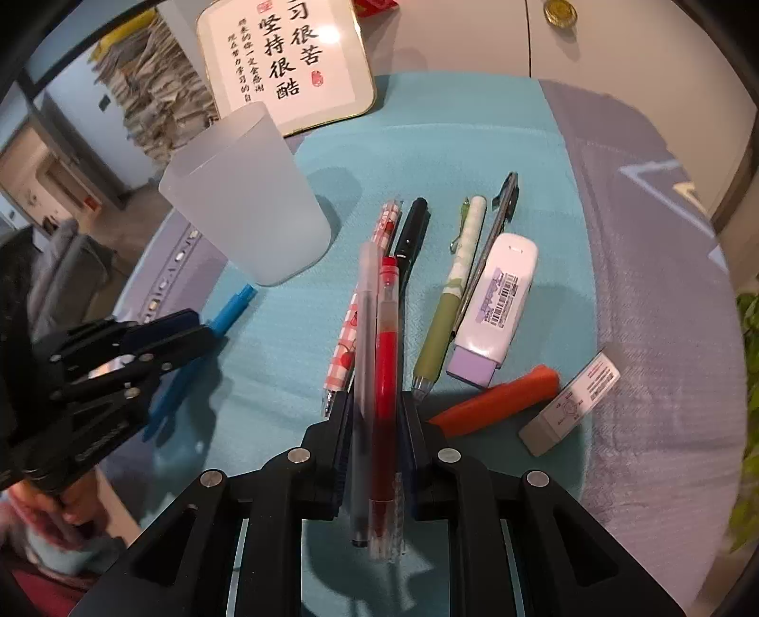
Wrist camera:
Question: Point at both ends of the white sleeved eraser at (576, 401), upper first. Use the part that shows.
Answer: (621, 351) and (526, 446)

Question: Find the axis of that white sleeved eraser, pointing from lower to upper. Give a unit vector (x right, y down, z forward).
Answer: x=0.83, y=-0.56, z=0.06

